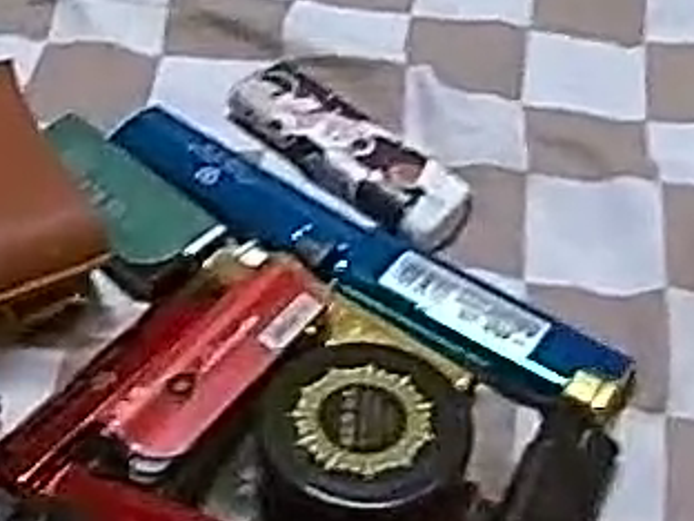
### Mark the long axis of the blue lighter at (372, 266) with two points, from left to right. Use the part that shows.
(122, 121) and (622, 410)

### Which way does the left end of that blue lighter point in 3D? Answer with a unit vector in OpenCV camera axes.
x=-0.79, y=-0.46, z=0.40

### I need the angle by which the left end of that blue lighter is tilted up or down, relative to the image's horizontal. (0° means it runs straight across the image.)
up by 30°

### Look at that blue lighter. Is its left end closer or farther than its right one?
farther

